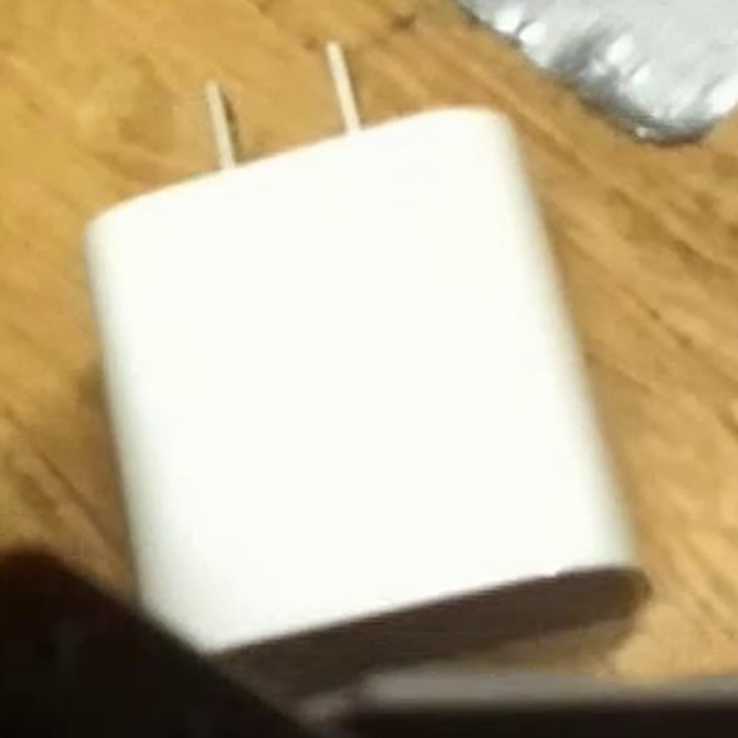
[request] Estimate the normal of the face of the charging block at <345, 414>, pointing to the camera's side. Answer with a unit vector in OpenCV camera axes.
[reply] (-0.21, -0.27, -0.94)
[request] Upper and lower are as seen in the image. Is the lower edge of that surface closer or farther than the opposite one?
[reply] closer
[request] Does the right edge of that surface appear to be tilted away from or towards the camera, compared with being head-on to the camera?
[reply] towards
